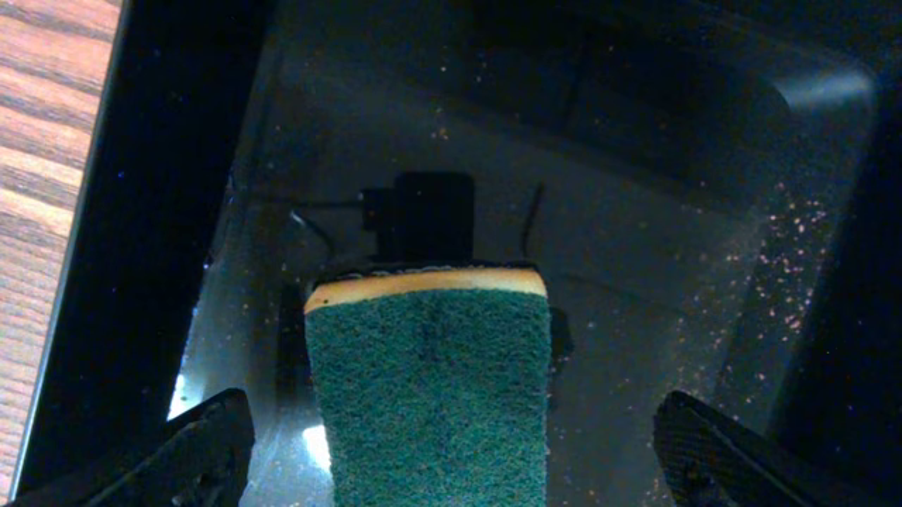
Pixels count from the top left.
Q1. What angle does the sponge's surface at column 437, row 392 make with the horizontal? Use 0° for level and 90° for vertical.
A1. 2 deg

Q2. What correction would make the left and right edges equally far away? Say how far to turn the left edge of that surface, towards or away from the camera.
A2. turn it 3 deg away from the camera

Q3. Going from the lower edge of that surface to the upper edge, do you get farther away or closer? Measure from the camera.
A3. closer

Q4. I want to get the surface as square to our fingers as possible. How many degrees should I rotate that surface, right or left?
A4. turn it 5 deg left

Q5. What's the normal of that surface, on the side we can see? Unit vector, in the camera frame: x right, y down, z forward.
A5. [0.07, 0.11, -0.99]

